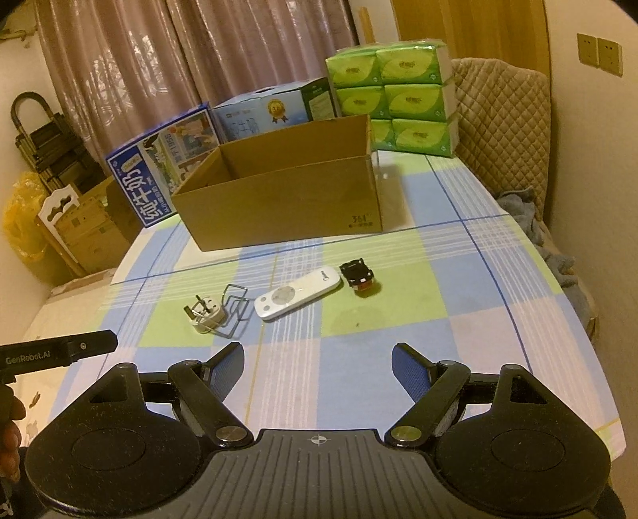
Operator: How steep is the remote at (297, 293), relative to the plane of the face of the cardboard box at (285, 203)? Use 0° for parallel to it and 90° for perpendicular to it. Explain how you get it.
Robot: Ends: right (338, 272); left (256, 313)
Axis, left to right (right, down, forward): (0.88, -0.44, 0.18)
Other normal: (-0.13, 0.71, -0.70)
Result: 34°
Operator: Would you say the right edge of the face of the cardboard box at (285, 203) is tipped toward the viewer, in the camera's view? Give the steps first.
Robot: Normal (right, down, forward): (-0.13, 0.71, -0.70)
Result: yes
